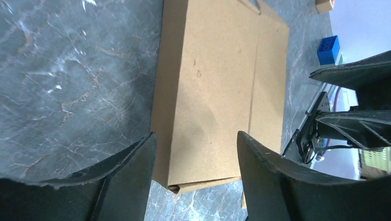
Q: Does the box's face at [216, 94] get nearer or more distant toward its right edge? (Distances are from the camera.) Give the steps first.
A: Normal (right, down, forward): x=0.59, y=0.01, z=-0.81
Result: more distant
